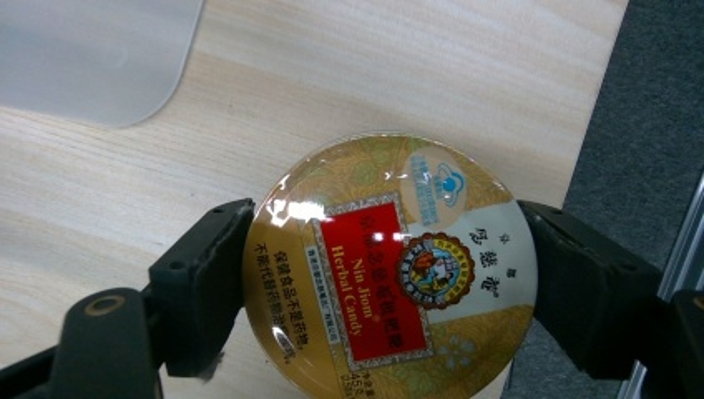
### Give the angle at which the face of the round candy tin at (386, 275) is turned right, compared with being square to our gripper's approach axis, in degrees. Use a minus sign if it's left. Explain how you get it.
Normal (right, down, forward): x=0.01, y=0.06, z=-1.00
Fingers: x=-0.01, y=-0.31, z=0.95
Result: 0

